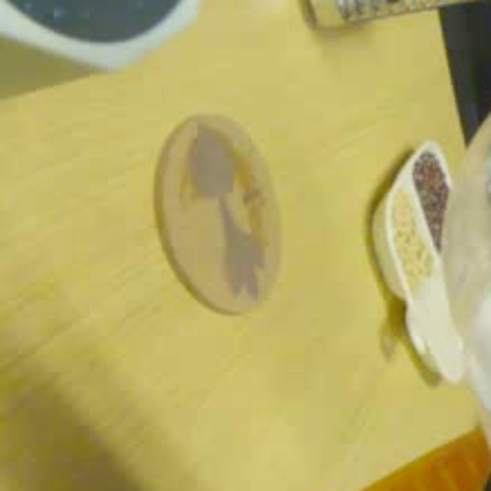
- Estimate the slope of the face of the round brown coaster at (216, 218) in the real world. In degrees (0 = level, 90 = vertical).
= 1 degree
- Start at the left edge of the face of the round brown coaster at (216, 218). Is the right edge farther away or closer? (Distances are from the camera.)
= farther away
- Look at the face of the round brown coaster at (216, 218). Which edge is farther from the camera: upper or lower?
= the upper edge
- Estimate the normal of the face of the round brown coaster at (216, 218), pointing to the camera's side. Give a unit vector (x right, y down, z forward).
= [0.80, -0.15, -0.58]
